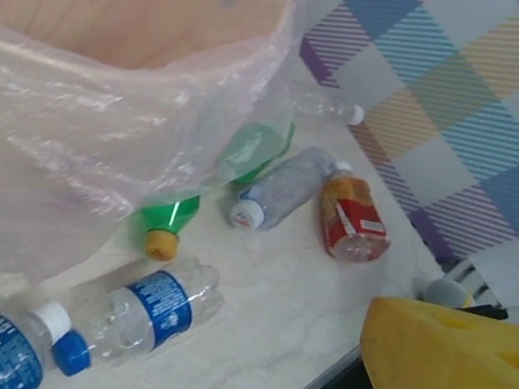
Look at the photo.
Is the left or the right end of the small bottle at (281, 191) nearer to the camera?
Left.
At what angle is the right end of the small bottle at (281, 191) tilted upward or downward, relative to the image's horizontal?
Up by 38 degrees.
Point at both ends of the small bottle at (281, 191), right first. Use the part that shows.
(329, 154) and (235, 227)
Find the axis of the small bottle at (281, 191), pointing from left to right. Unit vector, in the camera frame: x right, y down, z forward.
[0.55, -0.43, 0.72]
